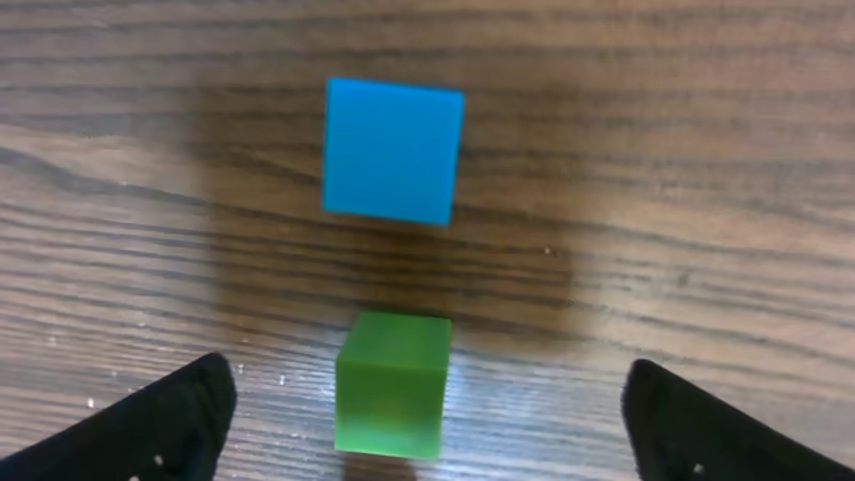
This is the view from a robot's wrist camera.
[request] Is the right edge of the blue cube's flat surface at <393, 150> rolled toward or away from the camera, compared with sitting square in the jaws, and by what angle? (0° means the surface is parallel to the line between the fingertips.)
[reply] 4° toward
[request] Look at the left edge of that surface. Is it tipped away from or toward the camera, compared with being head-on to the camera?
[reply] away
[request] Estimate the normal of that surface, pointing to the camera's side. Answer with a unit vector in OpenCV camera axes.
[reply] [-0.08, 0.17, -0.98]
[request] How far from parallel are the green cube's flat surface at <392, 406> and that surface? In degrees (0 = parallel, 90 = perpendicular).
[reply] 4°
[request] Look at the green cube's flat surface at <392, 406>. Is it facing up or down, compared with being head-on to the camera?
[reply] down
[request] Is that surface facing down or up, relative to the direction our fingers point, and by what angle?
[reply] 14° up
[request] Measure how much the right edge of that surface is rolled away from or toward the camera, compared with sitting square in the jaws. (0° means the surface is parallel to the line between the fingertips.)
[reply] 3° toward
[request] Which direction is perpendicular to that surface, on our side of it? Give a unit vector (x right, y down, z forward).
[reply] [-0.06, 0.23, -0.97]
